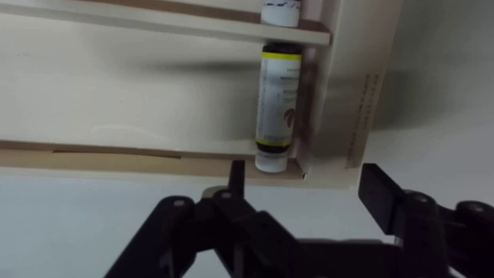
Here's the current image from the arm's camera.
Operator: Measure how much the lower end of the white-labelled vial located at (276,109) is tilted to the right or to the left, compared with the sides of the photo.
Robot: 6 deg left
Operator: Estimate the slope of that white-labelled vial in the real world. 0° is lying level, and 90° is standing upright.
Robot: 2 deg
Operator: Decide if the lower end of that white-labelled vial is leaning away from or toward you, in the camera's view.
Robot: away
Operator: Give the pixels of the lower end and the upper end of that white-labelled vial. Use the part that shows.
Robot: (269,173) and (282,42)
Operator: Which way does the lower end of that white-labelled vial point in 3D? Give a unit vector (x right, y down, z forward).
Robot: [-0.06, 0.94, 0.34]
